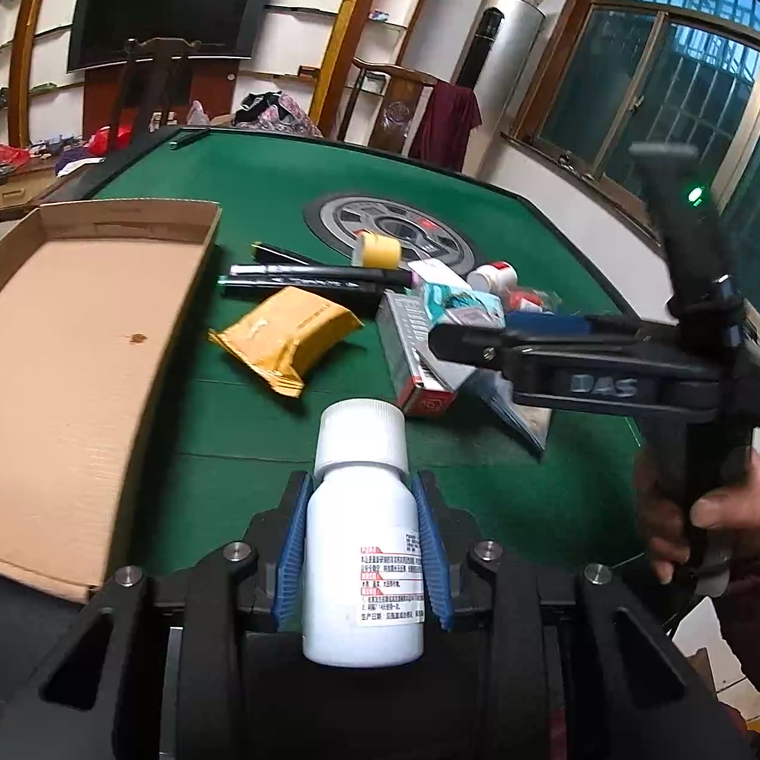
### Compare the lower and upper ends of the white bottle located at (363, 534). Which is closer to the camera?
The lower end

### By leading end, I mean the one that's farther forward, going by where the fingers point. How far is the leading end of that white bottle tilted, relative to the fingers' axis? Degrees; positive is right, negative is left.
0

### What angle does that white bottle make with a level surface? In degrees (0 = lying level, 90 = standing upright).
1°

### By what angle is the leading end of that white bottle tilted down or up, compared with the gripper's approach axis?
Up by 35°

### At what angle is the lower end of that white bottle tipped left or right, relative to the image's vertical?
0°

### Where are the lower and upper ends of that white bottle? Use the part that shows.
(364, 667) and (362, 399)

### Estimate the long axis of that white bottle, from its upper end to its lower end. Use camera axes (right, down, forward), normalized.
[0.04, 0.76, -0.65]

